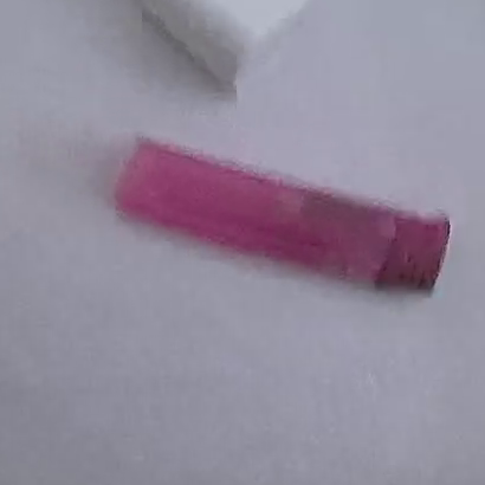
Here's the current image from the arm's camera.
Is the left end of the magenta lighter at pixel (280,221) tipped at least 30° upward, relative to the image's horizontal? no
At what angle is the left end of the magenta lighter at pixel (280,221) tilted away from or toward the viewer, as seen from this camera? 0°
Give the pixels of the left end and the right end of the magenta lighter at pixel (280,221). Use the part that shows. (122,168) and (442,263)
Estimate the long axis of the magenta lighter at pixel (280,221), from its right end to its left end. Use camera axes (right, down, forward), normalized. (-0.95, -0.31, 0.04)
